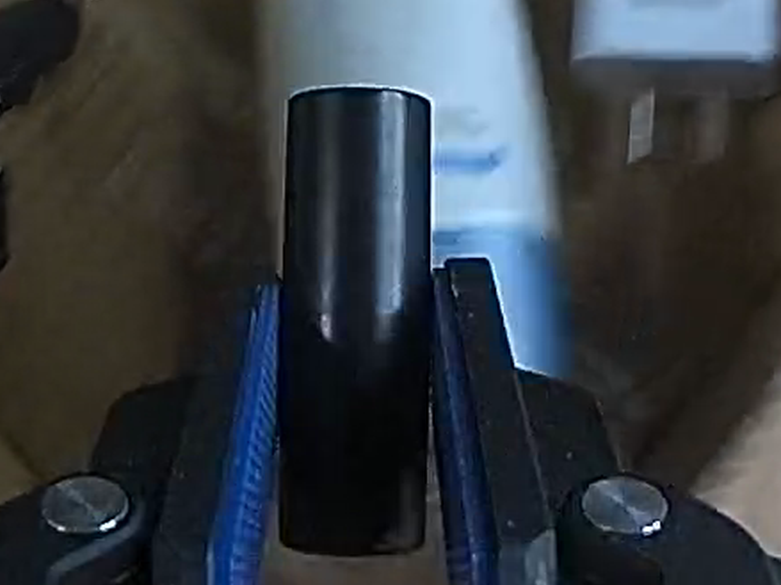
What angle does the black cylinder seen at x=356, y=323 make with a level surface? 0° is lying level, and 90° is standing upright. 11°
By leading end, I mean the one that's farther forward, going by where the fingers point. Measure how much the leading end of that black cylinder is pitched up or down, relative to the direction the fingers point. up by 60°
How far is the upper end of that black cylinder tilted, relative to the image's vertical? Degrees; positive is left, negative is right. -2
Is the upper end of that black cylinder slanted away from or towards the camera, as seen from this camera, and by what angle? 0°
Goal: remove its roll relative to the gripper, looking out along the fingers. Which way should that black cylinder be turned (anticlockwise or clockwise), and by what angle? turn it anticlockwise by 2°
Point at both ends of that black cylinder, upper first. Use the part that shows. x=363, y=89 and x=349, y=556
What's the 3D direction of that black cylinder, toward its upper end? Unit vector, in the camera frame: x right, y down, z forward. x=0.03, y=-1.00, z=0.02
